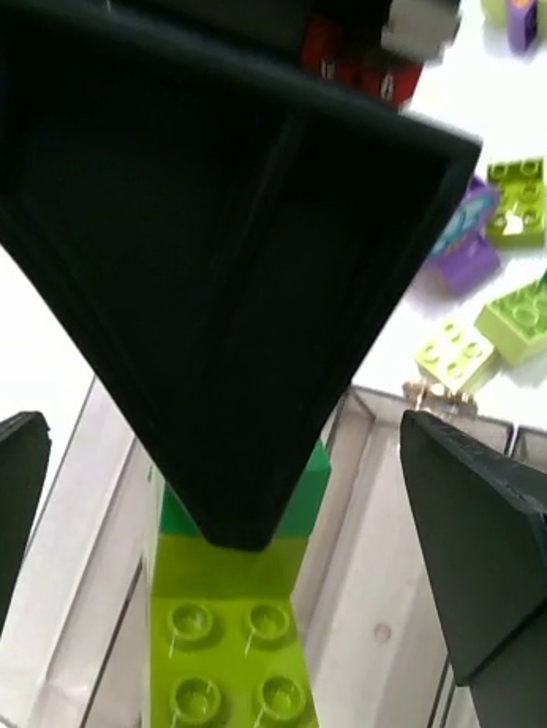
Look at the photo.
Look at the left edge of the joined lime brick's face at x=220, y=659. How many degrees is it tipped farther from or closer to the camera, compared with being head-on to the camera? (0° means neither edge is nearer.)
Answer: Closer by 6 deg
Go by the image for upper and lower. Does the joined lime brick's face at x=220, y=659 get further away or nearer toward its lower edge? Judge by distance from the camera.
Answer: Nearer
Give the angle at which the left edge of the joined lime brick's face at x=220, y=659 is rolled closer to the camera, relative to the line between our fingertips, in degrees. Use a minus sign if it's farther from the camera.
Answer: 7
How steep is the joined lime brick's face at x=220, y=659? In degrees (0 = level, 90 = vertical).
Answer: 46 deg
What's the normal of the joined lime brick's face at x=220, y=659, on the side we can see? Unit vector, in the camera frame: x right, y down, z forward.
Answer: (0.14, -0.82, -0.56)
